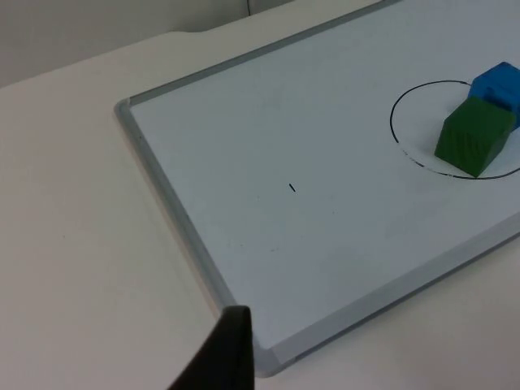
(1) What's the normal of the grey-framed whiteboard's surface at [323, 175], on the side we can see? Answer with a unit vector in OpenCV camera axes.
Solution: [-0.09, -0.65, -0.76]
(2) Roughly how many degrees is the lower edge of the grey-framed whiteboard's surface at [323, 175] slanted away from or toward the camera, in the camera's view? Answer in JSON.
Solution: {"direction": "toward", "degrees": 43}
